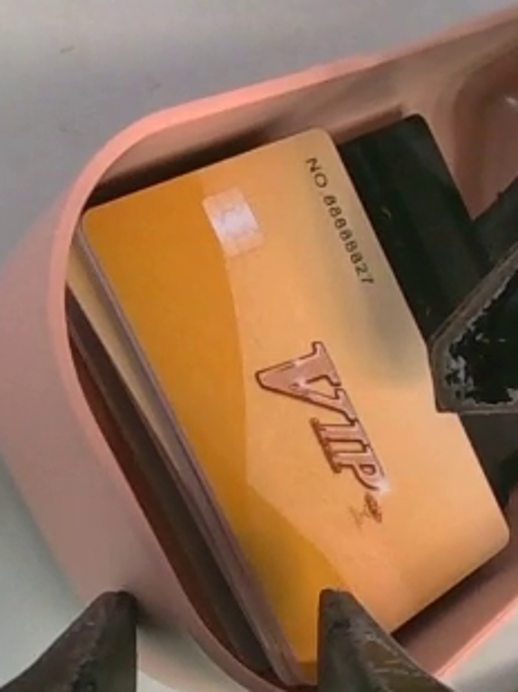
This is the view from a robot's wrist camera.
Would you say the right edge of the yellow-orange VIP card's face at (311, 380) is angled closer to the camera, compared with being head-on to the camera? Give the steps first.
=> Normal (right, down, forward): [0.51, -0.24, -0.82]
Result: no
